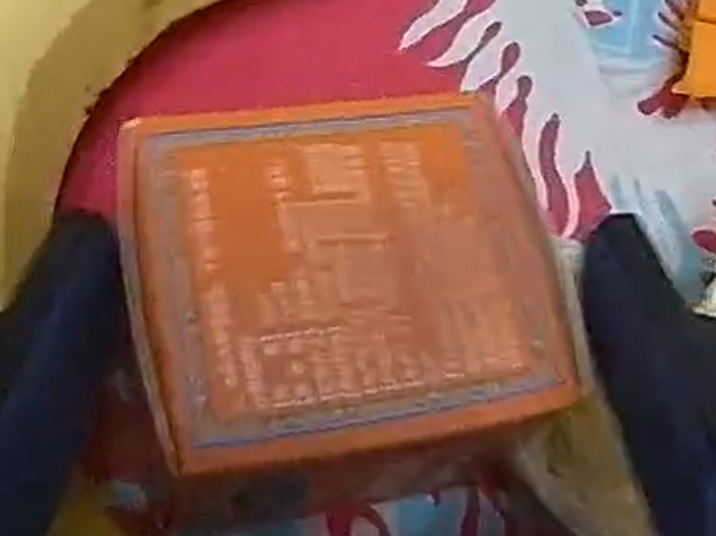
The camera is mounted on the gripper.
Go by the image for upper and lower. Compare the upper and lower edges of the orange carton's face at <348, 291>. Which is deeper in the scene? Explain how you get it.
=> Normal (right, down, forward): x=0.15, y=-0.34, z=-0.93
Result: upper
